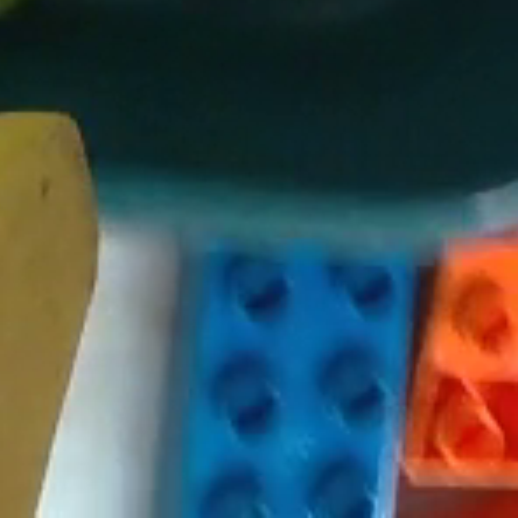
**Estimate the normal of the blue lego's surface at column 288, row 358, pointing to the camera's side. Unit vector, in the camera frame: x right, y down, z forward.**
[0.26, 0.29, -0.92]

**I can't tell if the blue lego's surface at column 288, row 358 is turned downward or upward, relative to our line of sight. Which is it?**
Down.

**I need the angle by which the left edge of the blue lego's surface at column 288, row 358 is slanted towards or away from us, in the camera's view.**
Towards by 17°.

